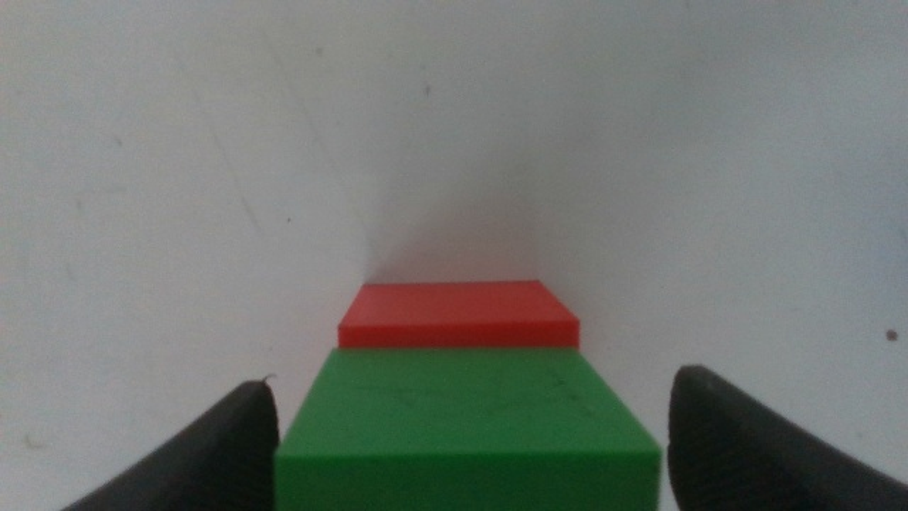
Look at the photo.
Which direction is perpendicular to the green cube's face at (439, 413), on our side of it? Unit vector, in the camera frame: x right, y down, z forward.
x=0.07, y=-0.99, z=-0.14
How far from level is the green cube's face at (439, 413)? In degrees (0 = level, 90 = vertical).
90°
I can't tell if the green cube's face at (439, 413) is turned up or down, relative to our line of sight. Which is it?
up
